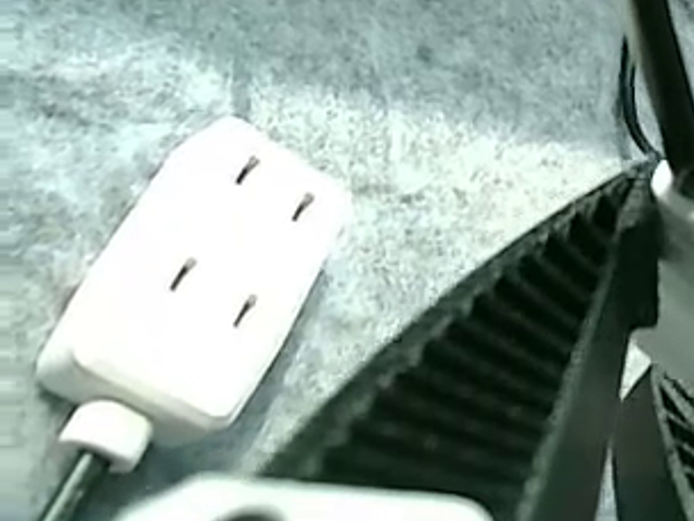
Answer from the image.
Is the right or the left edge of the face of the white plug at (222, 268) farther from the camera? right
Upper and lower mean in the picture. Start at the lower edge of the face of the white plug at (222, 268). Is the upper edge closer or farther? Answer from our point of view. farther
